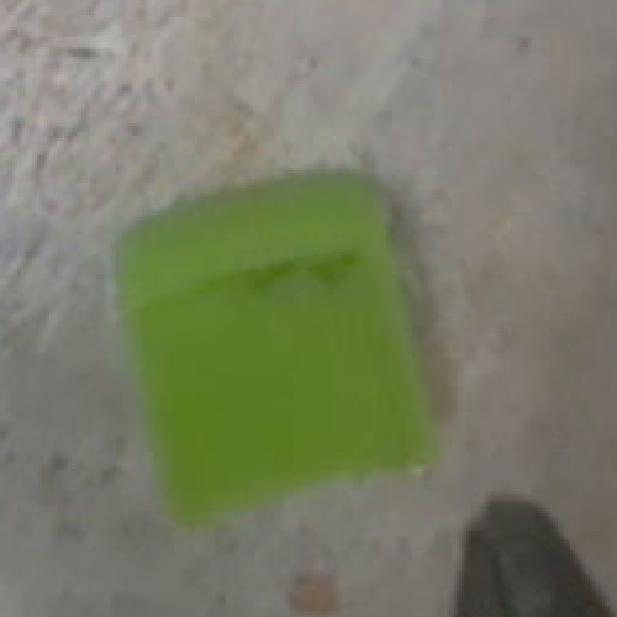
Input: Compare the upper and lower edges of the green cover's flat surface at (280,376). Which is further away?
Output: The lower edge
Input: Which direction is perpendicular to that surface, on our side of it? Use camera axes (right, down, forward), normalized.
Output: [0.09, 0.37, -0.92]
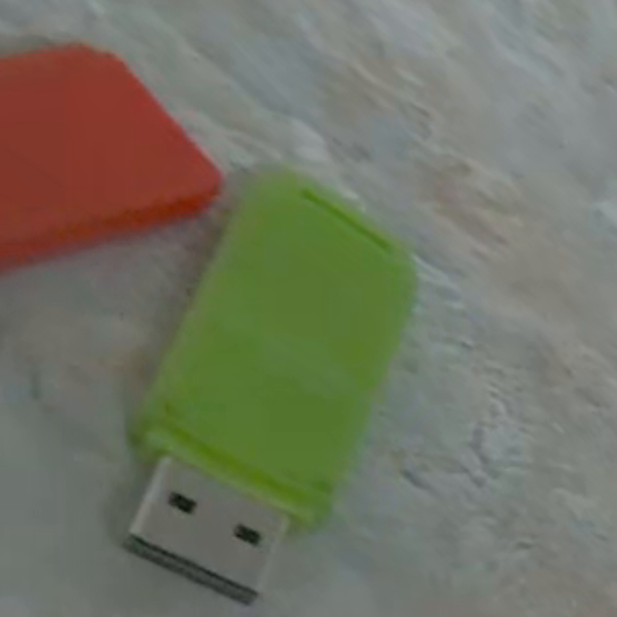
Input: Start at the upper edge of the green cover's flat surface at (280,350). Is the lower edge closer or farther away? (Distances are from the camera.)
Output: Closer
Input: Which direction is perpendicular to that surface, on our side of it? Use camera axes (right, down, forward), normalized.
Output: [0.31, -0.51, -0.80]
